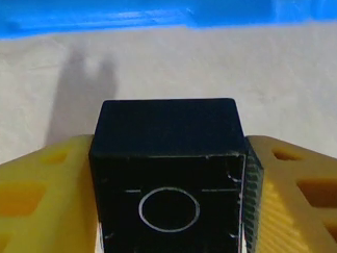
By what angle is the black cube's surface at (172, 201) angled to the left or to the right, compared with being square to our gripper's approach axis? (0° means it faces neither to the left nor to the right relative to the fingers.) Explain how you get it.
Normal (right, down, forward): (0.00, 0.59, -0.81)
Fingers: (0.00, -0.68, 0.73)
Result: 0 degrees
